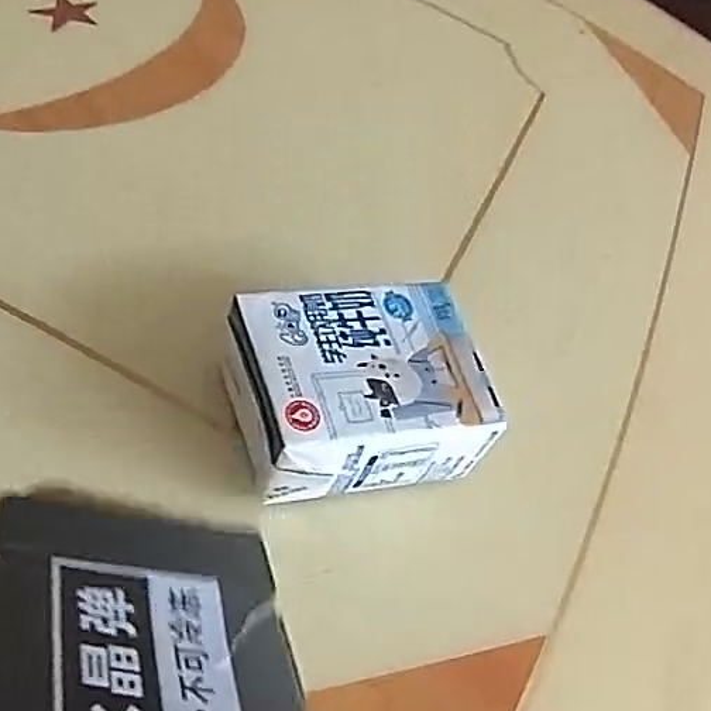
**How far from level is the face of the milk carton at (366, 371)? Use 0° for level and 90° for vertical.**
3 degrees

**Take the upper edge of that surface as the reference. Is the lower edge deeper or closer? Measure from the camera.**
closer

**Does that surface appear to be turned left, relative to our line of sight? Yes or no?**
no

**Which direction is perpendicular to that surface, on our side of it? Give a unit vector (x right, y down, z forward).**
(0.29, -0.60, -0.74)

